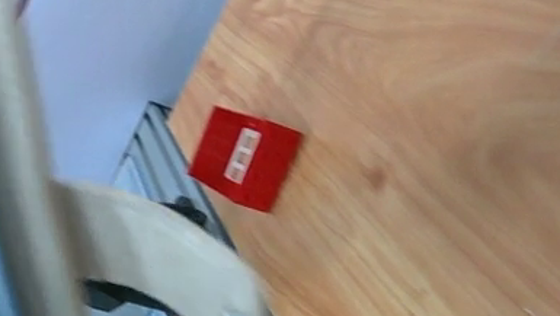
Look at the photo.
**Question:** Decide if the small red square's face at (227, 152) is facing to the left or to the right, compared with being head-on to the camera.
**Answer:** left

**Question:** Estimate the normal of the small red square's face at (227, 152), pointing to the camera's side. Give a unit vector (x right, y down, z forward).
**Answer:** (-0.80, -0.28, -0.53)

